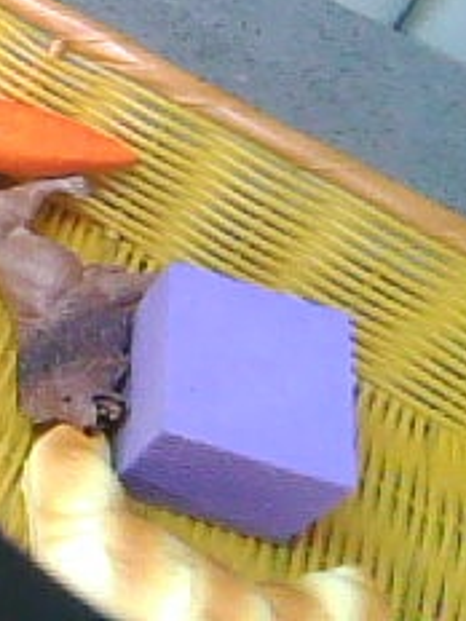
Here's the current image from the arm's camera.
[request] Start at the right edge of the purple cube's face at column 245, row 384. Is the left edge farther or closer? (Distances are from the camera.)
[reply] Closer.
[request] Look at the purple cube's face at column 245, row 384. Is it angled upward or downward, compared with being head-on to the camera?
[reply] Up.
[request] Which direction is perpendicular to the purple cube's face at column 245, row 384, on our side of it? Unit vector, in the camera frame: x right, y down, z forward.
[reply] x=0.36, y=-0.44, z=-0.82
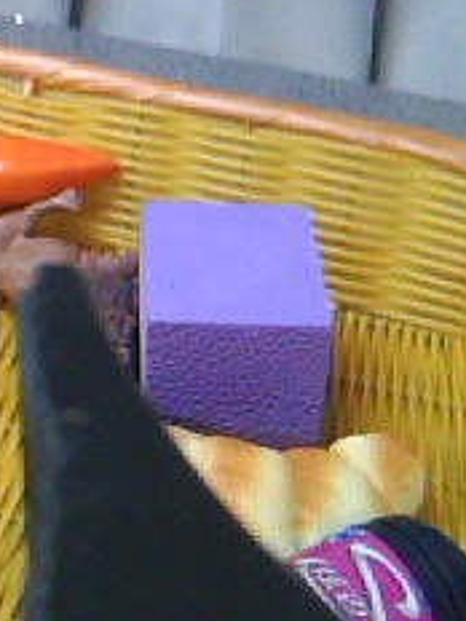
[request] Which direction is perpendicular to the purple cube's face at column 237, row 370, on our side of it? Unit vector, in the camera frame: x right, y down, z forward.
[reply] x=0.07, y=0.62, z=-0.78
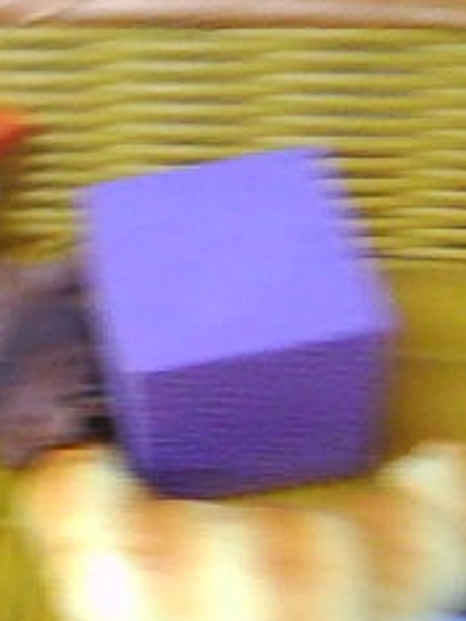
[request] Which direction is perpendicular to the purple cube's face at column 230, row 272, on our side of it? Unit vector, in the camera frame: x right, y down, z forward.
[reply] x=0.02, y=-0.67, z=-0.74
